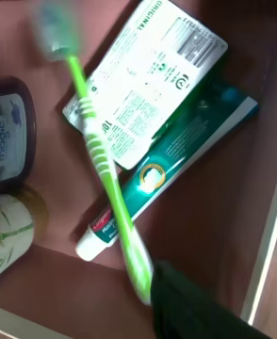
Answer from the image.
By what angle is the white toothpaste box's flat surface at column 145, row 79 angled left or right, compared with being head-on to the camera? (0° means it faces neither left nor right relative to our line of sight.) Left by 8°
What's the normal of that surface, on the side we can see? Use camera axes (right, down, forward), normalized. x=-0.15, y=0.20, z=-0.97
